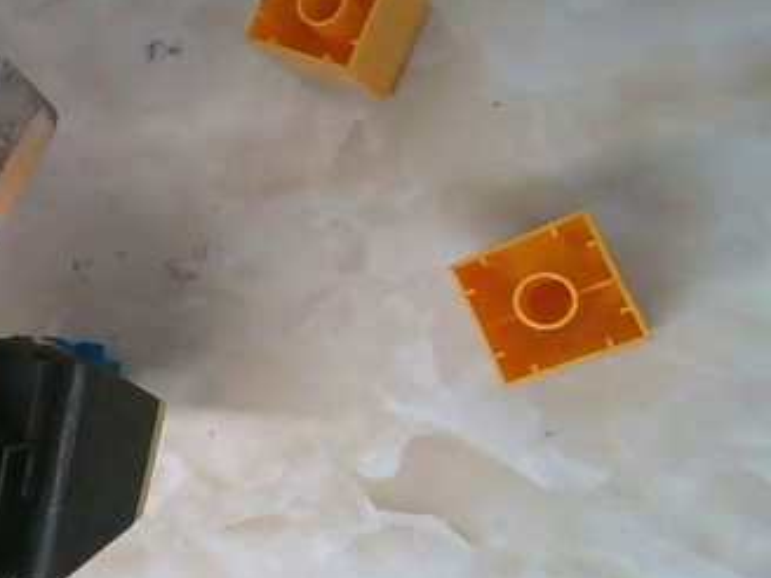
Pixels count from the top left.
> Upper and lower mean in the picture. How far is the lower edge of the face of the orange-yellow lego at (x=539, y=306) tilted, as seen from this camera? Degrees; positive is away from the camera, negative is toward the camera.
-1
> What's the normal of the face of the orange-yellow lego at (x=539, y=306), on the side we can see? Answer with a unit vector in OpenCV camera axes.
(-0.26, -0.04, -0.96)
